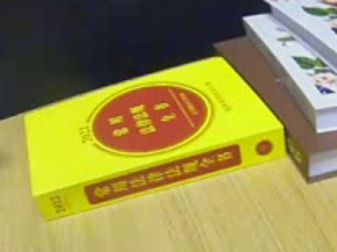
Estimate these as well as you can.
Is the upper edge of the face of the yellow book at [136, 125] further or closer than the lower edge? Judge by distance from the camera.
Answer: Further.
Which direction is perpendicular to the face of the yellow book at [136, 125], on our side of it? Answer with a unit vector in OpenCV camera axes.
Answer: (-0.20, -0.81, -0.55)
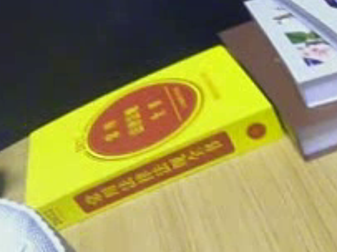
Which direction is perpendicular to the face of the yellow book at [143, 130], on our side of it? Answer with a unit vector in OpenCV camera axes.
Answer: (-0.42, -0.77, -0.49)
